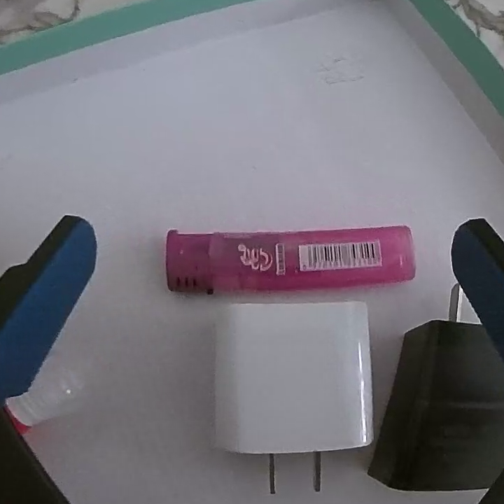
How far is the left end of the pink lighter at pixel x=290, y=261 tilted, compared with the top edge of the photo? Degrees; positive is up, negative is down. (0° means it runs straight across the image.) -2
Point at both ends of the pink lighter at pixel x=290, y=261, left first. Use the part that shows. x=166, y=261 and x=414, y=252
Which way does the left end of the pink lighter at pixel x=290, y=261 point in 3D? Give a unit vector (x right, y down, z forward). x=-1.00, y=0.02, z=0.00
